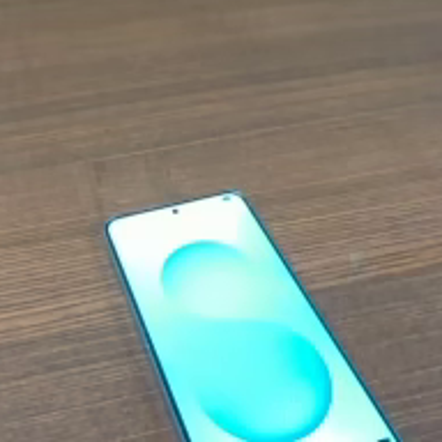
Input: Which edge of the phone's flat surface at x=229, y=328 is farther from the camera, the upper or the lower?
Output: Upper.
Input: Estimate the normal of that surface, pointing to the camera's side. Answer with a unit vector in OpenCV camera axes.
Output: [0.05, -0.71, -0.70]
